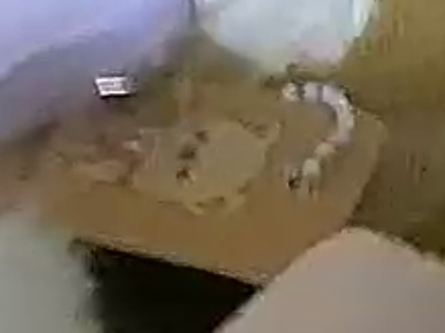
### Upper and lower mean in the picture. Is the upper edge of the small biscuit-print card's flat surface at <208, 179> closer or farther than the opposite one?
farther

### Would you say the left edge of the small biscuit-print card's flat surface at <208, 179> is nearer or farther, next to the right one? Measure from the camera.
nearer

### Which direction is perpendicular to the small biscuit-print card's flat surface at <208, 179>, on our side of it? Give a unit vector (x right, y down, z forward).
x=0.15, y=-0.80, z=-0.58

